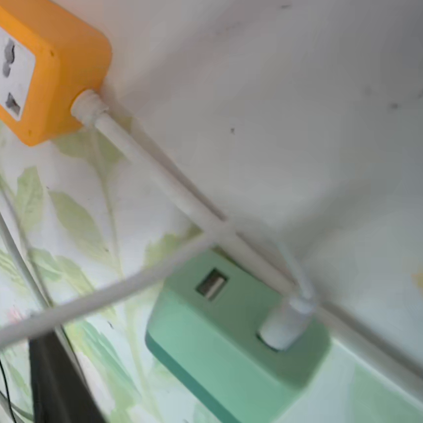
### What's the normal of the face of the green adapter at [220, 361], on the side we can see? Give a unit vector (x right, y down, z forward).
x=-0.46, y=0.47, z=-0.75

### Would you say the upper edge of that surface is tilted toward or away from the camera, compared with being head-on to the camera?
Toward the camera

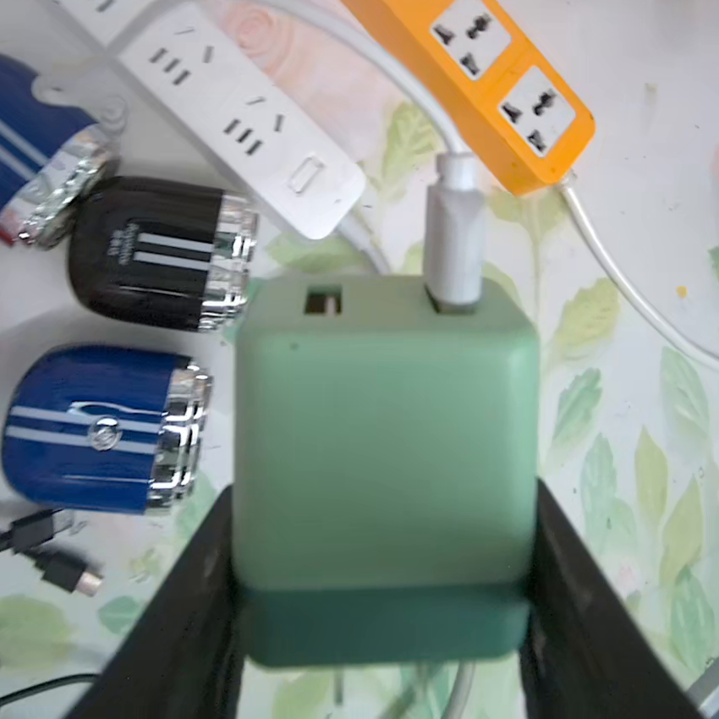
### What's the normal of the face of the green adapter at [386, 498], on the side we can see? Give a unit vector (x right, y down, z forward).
x=0.04, y=0.31, z=-0.95

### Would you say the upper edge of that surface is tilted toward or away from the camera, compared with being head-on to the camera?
Toward the camera

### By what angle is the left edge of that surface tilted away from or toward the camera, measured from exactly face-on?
Toward the camera by 6°

